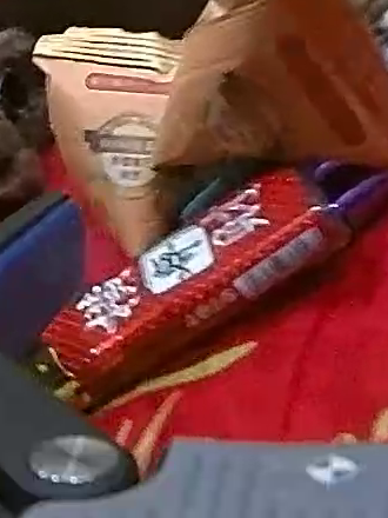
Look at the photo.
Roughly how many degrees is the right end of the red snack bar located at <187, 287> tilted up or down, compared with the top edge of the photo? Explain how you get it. Ends: right <322, 191>; left <49, 379>
Result: up by 35 deg
